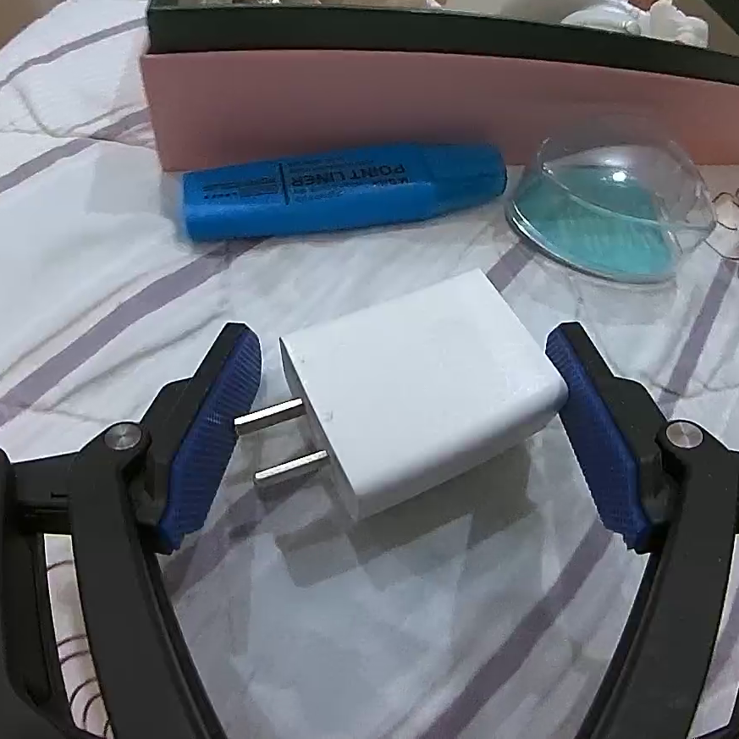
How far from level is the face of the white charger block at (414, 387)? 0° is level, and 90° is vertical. 7°
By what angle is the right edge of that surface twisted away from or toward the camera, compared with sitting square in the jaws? 3° away from the camera
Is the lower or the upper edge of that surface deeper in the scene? the upper edge
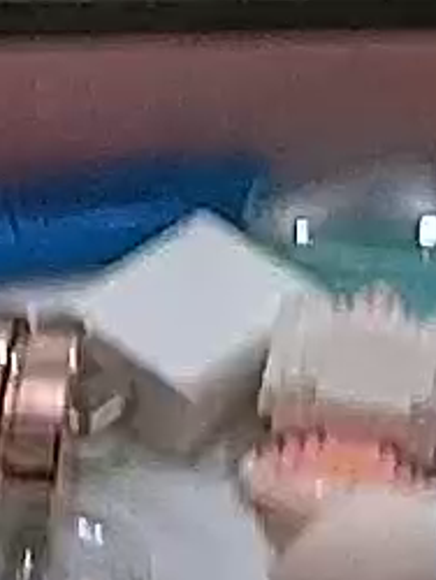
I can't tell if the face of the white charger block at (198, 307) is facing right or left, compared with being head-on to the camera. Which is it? right
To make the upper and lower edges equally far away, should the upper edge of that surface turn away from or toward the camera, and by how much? turn it 48° toward the camera
